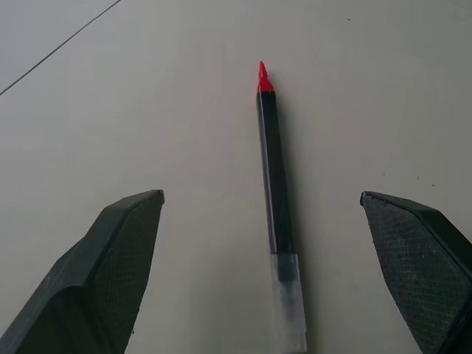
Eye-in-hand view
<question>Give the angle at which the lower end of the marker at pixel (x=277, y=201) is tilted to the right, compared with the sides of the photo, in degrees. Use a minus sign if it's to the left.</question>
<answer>6</answer>
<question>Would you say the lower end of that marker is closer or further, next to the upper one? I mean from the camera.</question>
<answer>Closer</answer>
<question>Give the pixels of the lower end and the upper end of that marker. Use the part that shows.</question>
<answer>(x=293, y=352) and (x=261, y=62)</answer>
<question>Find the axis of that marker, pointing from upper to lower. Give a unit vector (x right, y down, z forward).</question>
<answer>x=0.04, y=0.89, z=-0.45</answer>
